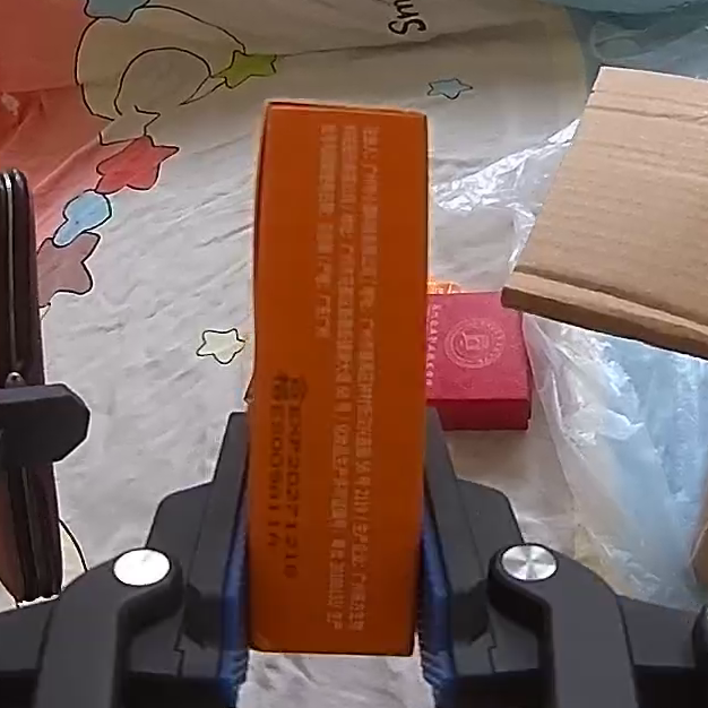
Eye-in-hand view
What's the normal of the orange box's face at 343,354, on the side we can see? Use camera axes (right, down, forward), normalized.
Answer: [0.04, -0.02, -1.00]
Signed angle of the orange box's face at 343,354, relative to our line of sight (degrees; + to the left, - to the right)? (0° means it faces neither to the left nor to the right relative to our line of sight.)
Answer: -1
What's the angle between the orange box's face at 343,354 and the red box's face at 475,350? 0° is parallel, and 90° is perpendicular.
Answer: 36 degrees
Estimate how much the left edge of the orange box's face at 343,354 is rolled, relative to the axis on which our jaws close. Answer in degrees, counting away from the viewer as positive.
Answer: 0
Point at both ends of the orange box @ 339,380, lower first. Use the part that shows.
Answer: 334,656 and 343,102
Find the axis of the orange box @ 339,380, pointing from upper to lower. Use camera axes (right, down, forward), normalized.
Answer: [-0.01, 1.00, -0.02]
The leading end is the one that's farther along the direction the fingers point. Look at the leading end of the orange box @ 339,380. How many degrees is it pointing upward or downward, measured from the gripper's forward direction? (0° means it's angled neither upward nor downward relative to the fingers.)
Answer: Up by 66 degrees
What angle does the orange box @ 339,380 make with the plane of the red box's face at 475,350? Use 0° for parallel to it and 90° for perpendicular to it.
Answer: 32 degrees
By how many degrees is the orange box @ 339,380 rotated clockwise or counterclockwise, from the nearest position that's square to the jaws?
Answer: CW by 1 degree
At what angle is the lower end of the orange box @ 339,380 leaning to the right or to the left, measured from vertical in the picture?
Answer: Left by 1 degree
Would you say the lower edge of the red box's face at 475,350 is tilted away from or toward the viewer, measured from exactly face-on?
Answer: Toward
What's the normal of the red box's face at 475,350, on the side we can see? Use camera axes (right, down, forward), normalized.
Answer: [-0.23, -0.54, -0.81]
